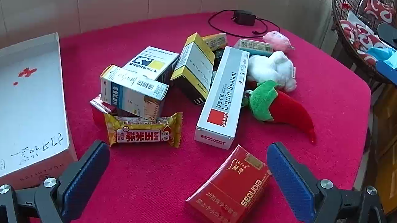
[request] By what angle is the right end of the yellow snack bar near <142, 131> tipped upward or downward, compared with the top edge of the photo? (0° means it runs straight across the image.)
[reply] 1° down
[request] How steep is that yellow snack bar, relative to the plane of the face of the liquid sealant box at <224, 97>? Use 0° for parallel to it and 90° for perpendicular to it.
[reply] 11°
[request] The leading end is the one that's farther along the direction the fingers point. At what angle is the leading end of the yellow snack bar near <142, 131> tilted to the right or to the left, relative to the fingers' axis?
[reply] 74° right
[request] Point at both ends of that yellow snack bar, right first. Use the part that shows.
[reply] <182, 131> and <102, 130>
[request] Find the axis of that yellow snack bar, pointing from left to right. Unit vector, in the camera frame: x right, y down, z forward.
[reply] [0.93, 0.01, 0.36]
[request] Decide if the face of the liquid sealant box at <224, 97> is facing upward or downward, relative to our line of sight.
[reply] up
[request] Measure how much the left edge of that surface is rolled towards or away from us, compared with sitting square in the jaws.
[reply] 3° towards
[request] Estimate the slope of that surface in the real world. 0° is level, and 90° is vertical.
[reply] 7°
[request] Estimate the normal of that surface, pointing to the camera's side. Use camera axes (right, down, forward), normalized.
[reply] [0.11, -0.61, -0.79]
